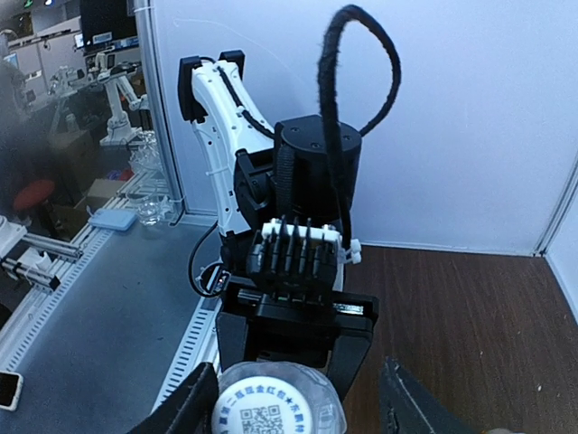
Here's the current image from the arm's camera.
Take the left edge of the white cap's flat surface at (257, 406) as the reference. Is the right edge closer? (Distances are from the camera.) yes
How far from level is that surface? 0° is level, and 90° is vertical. 21°
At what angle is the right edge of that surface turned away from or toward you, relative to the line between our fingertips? 4° toward
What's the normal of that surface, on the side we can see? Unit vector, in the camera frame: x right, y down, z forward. x=-0.11, y=-0.53, z=-0.84
